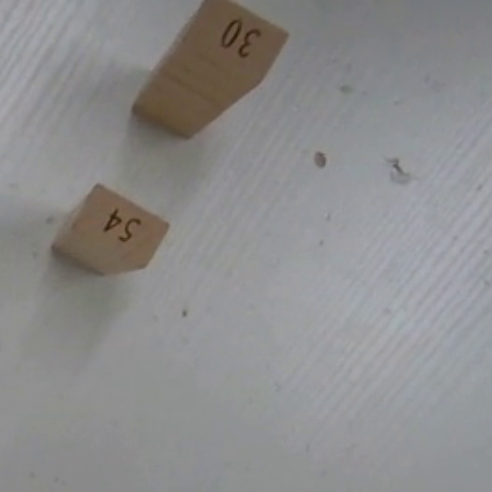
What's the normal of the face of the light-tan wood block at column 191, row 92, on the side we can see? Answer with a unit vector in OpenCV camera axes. (-0.49, 0.85, -0.20)
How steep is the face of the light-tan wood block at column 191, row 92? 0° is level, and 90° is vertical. 90 degrees.
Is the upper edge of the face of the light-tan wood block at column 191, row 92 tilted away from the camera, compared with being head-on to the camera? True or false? False.
